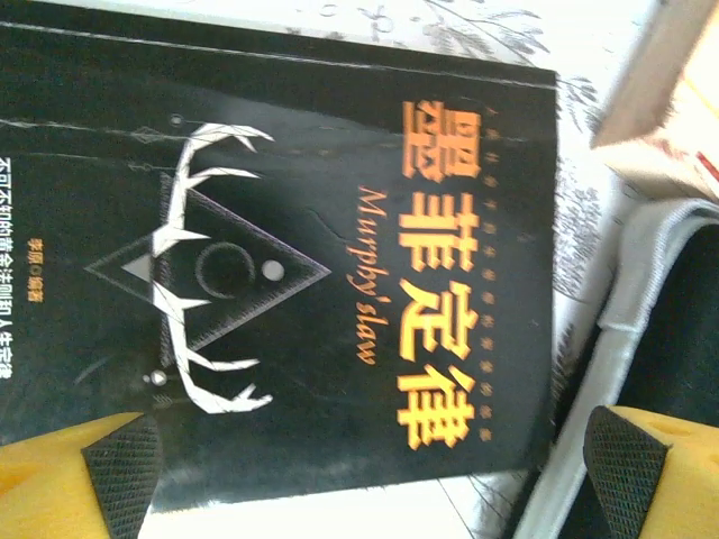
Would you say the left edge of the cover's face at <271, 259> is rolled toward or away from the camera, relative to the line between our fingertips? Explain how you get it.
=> Normal (right, down, forward): [0.24, 0.03, -0.97]
Line between the fingertips: [1.00, -0.02, -0.02]
Result: toward
